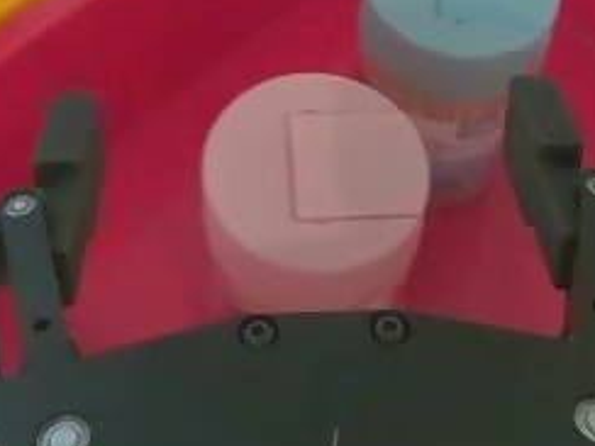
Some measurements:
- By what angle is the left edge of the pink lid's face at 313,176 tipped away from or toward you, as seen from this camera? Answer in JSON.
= {"direction": "toward", "degrees": 6}
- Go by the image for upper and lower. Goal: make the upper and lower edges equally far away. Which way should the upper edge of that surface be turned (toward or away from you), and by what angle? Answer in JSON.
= {"turn": "toward", "degrees": 29}
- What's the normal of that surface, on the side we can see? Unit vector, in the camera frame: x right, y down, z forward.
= x=0.08, y=-0.45, z=-0.89
